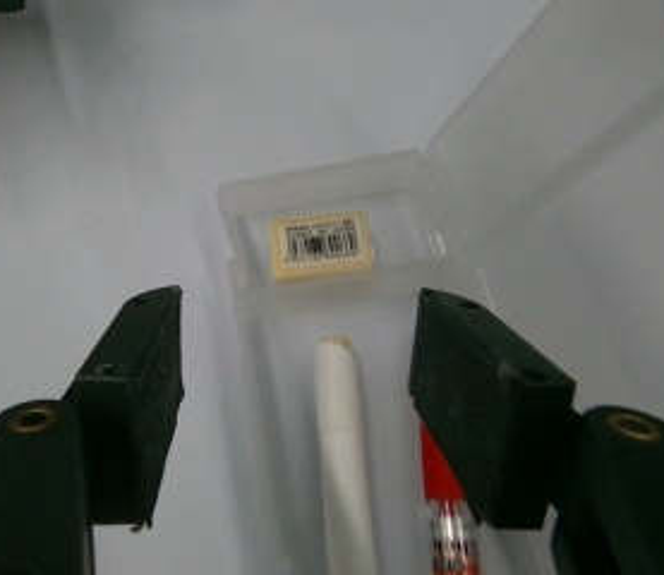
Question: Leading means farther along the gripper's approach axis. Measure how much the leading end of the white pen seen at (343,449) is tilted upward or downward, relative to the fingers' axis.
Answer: 55 degrees up

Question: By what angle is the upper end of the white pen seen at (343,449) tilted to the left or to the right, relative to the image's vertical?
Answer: 5 degrees left

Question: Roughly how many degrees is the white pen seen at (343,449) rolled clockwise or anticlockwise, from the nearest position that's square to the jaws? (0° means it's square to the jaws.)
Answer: 2 degrees anticlockwise

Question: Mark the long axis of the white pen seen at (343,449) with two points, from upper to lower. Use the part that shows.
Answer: (334,338) and (353,573)

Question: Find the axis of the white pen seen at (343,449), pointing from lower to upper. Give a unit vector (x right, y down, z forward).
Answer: [-0.08, -0.96, 0.28]

